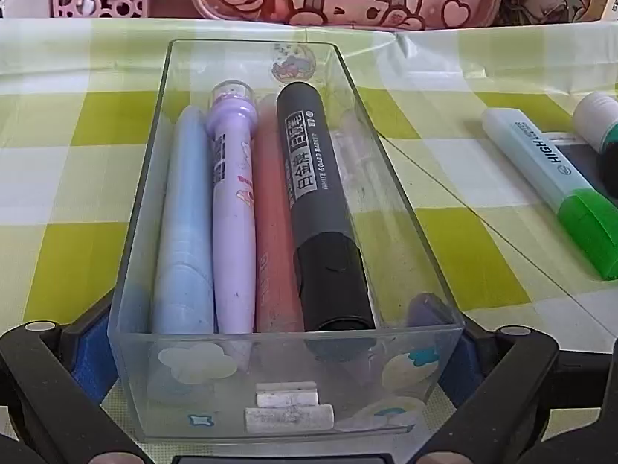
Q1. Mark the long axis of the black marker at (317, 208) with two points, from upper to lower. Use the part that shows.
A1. (294, 82) and (338, 335)

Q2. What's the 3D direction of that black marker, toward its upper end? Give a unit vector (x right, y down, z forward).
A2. x=-0.10, y=-0.67, z=0.74

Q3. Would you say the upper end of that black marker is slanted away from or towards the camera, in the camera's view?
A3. away from the camera

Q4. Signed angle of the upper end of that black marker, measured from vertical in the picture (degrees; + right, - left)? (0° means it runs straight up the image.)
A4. -10

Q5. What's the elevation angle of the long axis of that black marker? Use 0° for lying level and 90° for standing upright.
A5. 2 degrees

